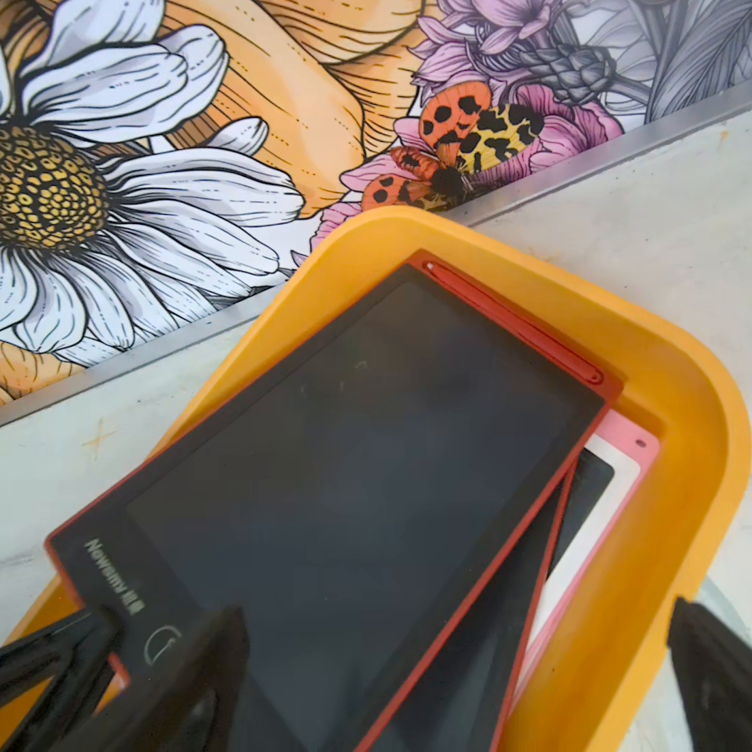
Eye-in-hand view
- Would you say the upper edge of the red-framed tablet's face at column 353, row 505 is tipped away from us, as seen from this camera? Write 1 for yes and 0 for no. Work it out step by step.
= Normal (right, down, forward): x=-0.14, y=-0.55, z=-0.82
Result: 1
